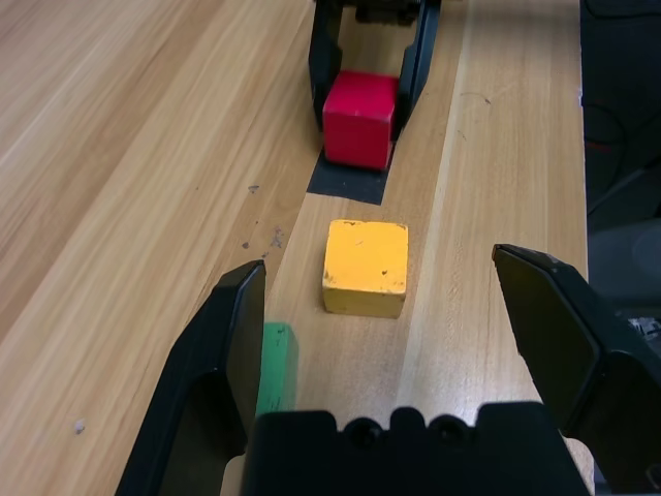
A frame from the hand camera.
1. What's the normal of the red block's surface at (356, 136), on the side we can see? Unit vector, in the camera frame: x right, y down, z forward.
x=-0.26, y=0.79, z=-0.55
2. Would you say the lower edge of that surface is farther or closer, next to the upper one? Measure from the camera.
farther
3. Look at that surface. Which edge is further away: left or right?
the left edge
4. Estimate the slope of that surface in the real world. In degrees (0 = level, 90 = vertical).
83 degrees
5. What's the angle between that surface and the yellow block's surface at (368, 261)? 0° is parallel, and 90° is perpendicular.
83 degrees
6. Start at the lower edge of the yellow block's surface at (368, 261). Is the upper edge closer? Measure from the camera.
no
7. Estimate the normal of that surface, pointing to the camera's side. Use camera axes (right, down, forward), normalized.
x=-0.04, y=-0.47, z=-0.88
